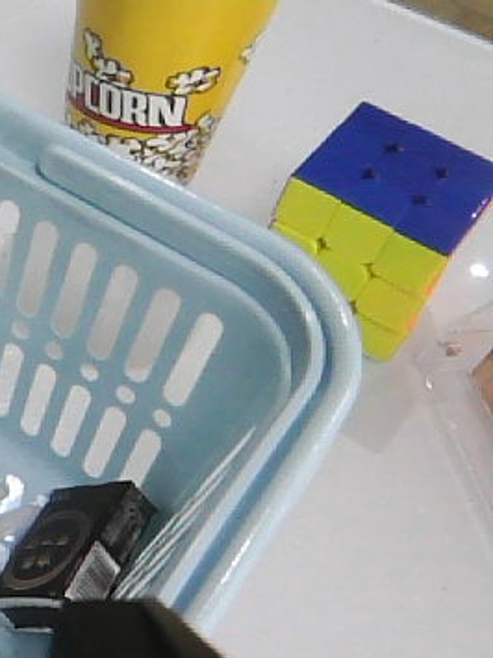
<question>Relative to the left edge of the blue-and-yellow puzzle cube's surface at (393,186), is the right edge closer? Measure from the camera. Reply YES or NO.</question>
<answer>NO</answer>
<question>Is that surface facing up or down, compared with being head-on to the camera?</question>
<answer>up</answer>
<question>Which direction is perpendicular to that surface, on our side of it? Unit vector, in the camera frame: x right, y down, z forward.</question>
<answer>[0.32, -0.63, -0.71]</answer>
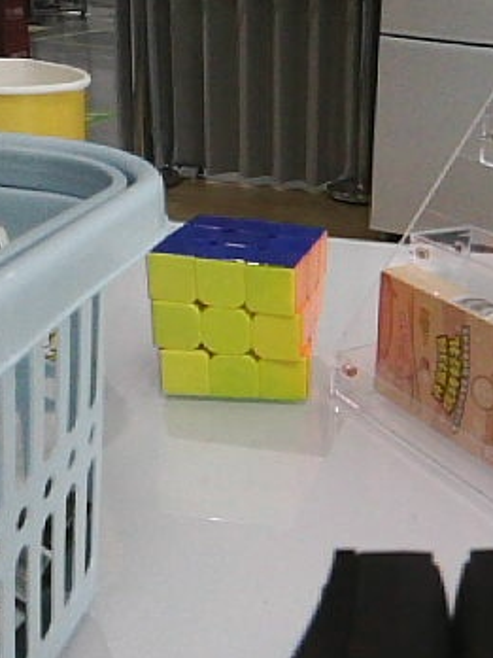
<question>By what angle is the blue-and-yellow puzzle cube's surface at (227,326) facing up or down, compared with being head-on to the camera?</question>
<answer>23° down</answer>
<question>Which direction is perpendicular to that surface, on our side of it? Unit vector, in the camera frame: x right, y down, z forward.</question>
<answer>[-0.22, 0.38, -0.90]</answer>
